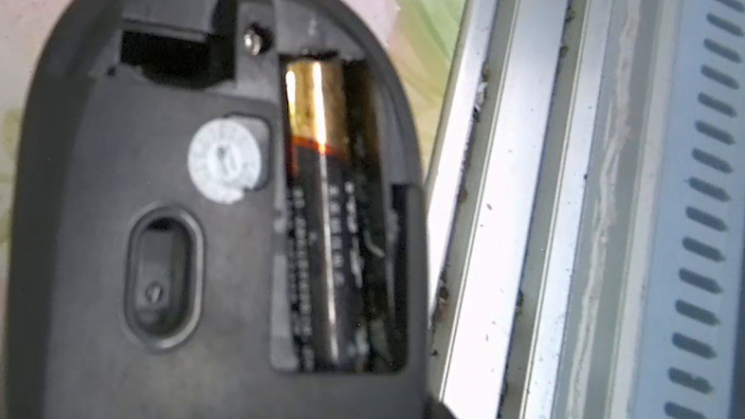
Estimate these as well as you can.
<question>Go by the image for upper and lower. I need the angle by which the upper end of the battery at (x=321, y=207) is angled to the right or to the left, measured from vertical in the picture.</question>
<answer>3° left</answer>
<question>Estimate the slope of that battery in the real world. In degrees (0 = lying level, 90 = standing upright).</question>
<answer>6°</answer>
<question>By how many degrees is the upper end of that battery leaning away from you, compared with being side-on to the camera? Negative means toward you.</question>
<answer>8</answer>
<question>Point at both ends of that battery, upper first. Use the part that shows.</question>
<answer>(x=312, y=57) and (x=330, y=370)</answer>
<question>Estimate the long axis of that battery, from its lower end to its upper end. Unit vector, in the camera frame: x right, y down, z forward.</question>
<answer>[-0.06, -0.99, 0.13]</answer>
